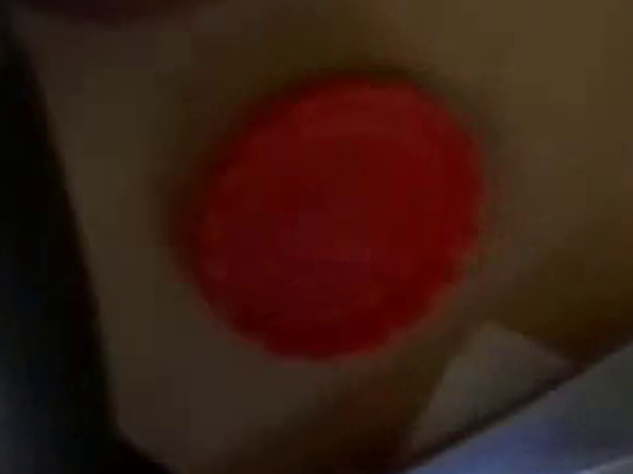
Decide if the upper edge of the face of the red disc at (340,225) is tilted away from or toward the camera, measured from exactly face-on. Toward the camera
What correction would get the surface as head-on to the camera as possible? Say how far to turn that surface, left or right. Turn it left by 28°
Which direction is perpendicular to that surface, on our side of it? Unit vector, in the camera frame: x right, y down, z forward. x=0.44, y=0.31, z=-0.84
